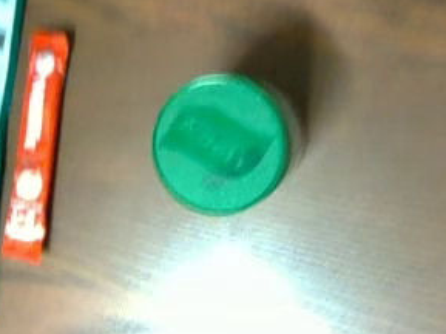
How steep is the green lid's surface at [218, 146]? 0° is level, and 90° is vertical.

2°

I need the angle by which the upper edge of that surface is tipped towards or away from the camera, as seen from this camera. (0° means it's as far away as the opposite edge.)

3° towards

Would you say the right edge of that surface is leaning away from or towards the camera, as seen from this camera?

towards

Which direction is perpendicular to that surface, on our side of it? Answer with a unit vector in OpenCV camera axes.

(-0.28, 0.09, -0.96)

